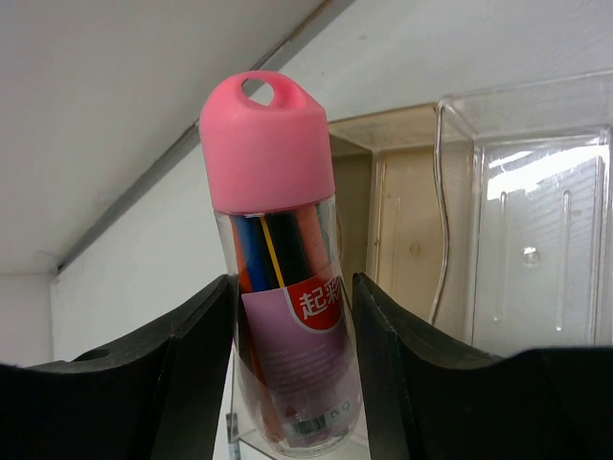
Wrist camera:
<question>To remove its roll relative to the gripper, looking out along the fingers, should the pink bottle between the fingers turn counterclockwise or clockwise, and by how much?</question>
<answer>turn it CW by 6 deg</answer>
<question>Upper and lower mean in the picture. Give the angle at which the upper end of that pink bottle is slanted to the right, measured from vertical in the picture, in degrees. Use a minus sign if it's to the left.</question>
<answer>-7</answer>
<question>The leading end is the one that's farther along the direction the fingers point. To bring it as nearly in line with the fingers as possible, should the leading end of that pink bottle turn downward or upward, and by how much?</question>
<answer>turn it down by 53 deg</answer>
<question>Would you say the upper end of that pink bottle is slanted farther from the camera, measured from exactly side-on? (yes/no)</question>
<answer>no</answer>
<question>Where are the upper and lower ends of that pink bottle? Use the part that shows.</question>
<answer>(260, 70) and (308, 457)</answer>
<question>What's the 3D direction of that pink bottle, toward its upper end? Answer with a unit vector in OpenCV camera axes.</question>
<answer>[-0.10, -0.97, -0.22]</answer>
